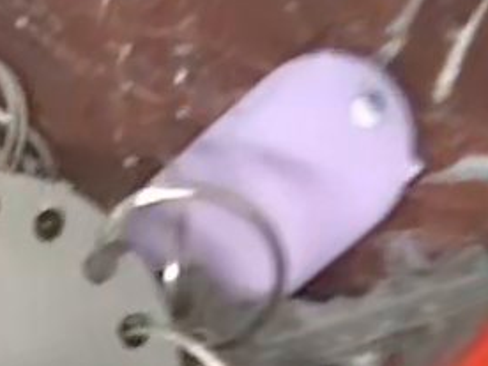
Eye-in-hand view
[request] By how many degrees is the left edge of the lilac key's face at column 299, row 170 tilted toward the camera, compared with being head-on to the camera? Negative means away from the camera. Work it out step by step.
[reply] Normal (right, down, forward): (-0.09, -0.19, -0.98)
Result: -3
